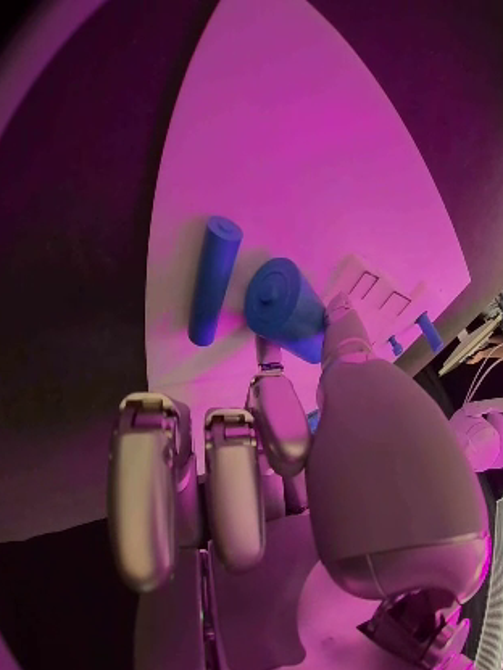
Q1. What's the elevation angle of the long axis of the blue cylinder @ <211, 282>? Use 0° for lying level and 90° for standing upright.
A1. 1 degree

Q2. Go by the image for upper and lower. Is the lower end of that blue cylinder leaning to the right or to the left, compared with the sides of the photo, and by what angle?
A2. To the left by 13 degrees

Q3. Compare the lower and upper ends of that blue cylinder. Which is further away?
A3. The lower end

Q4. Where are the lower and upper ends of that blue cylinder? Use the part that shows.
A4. <198, 345> and <228, 219>

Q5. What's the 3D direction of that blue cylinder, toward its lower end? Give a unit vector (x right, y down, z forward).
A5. x=-0.33, y=0.67, z=0.67

